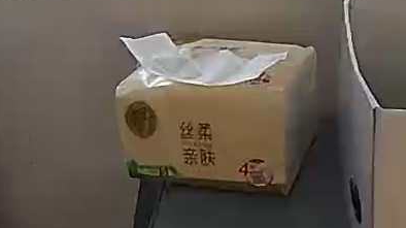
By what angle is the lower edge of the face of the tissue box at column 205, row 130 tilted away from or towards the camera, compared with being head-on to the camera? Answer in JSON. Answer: {"direction": "away", "degrees": 27}
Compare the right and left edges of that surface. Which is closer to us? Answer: The right edge
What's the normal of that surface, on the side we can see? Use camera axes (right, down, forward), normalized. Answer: x=-0.37, y=0.41, z=-0.84
